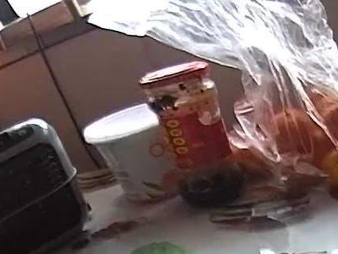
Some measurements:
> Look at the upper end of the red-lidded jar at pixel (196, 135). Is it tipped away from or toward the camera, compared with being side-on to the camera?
Toward the camera.
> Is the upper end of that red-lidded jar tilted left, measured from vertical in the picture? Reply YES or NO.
YES
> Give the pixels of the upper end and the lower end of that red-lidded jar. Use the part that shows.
(173, 66) and (216, 206)
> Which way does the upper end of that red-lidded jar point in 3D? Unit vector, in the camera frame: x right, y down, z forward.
[-0.28, -0.93, -0.23]
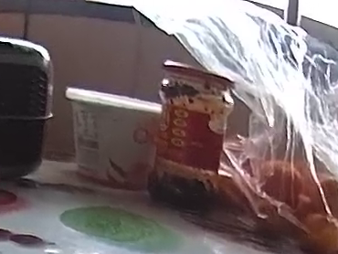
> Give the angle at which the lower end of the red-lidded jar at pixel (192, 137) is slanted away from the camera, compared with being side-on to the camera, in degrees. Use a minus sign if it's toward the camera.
5
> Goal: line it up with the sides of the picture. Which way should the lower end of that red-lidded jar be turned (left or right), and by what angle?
Turn it 10 deg right.
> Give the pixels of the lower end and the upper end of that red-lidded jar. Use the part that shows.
(178, 205) and (203, 69)
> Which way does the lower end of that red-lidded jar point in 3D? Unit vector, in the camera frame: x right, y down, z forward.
[-0.21, 0.98, 0.08]
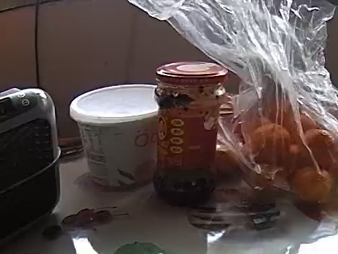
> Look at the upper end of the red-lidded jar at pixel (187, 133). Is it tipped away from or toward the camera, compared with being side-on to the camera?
Toward the camera.
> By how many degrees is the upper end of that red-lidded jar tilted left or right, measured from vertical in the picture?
3 deg right.
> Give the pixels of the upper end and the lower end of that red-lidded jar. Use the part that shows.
(193, 61) and (185, 206)
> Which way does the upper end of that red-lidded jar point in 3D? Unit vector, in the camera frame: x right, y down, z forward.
[0.00, -0.94, -0.35]
